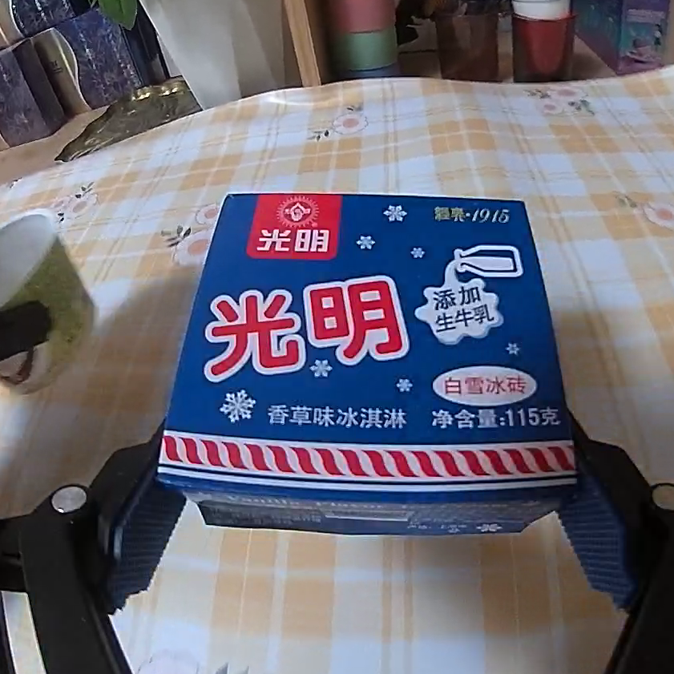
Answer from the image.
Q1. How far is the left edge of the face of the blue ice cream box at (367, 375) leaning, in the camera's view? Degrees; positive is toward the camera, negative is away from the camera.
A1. -1

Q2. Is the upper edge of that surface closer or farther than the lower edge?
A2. farther

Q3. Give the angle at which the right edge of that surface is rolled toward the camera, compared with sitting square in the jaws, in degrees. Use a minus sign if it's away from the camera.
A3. 1

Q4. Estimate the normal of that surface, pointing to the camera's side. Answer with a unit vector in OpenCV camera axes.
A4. [-0.07, -0.52, -0.85]

